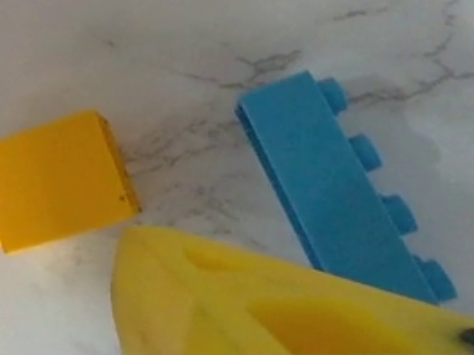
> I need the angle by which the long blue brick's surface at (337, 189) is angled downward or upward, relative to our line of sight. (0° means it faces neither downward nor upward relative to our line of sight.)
1° up
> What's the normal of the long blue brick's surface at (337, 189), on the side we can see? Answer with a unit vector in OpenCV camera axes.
x=0.02, y=-0.02, z=-1.00
